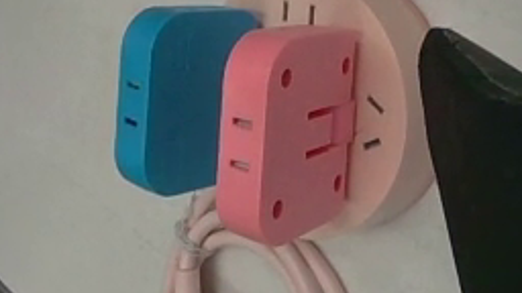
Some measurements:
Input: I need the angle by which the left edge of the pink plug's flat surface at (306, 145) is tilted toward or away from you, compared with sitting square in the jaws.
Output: toward me by 52 degrees
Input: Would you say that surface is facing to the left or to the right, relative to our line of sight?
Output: to the right
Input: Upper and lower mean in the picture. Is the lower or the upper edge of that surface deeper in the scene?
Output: the lower edge
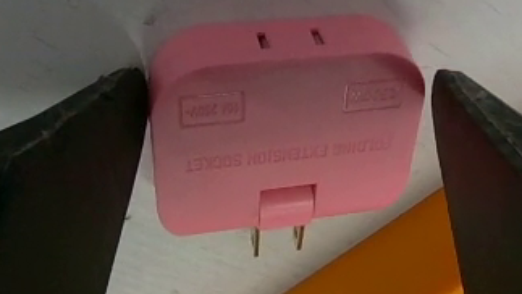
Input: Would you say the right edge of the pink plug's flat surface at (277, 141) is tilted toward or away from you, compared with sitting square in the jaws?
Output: away from me
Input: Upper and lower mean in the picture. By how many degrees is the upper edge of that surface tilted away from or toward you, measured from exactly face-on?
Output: toward me by 38 degrees
